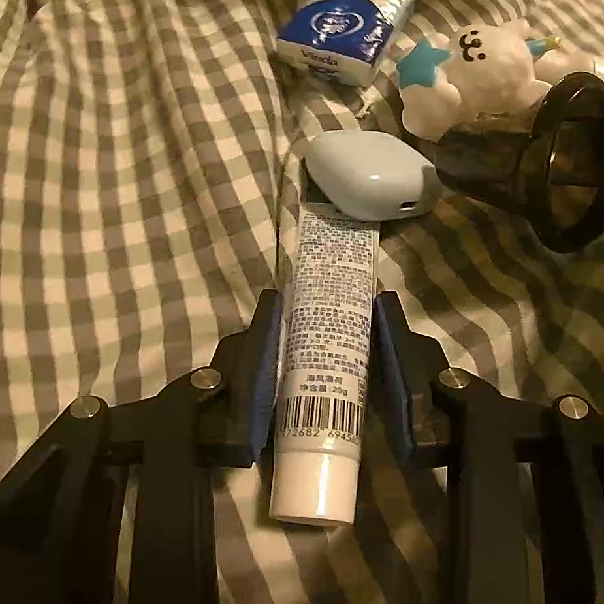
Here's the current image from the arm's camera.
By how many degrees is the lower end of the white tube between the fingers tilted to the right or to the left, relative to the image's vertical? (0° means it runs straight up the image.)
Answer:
6 degrees to the left.
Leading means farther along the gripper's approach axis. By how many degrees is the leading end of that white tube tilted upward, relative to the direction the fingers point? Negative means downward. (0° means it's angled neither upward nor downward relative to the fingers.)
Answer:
37
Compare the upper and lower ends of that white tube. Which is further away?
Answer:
The upper end.
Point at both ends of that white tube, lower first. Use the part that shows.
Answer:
(307, 524) and (342, 206)
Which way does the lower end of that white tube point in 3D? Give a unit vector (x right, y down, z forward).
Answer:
x=-0.13, y=0.92, z=-0.36
